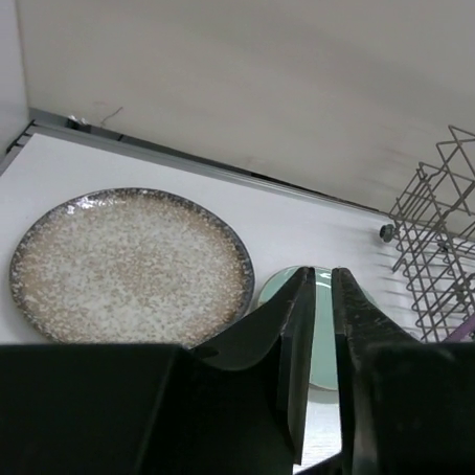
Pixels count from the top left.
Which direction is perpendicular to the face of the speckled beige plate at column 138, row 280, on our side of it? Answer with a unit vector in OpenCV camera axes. (0.26, -0.67, -0.69)
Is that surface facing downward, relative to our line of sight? no
